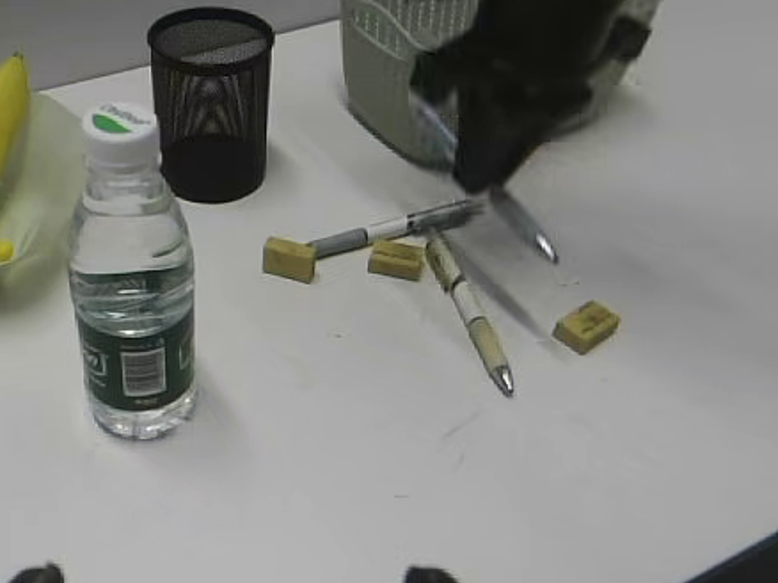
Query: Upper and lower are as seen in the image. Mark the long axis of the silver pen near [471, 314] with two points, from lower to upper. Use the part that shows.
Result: [513, 394] and [429, 235]
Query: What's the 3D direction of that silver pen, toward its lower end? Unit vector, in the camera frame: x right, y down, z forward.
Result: [0.30, 0.65, -0.70]
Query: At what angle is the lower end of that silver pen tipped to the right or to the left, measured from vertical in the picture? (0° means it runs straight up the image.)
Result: 28° right
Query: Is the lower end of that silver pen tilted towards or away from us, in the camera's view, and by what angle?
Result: 41° towards
